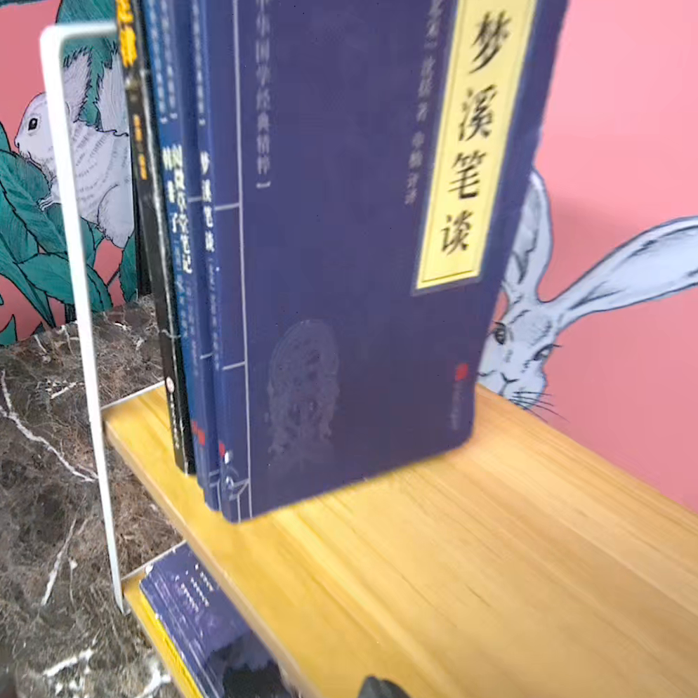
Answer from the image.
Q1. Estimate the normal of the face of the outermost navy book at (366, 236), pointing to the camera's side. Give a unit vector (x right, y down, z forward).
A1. (0.58, 0.31, -0.75)

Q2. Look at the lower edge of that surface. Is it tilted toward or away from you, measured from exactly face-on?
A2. Away.

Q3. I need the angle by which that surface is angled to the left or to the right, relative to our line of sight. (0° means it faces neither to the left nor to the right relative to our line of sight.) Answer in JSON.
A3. {"direction": "right", "degrees": 38}

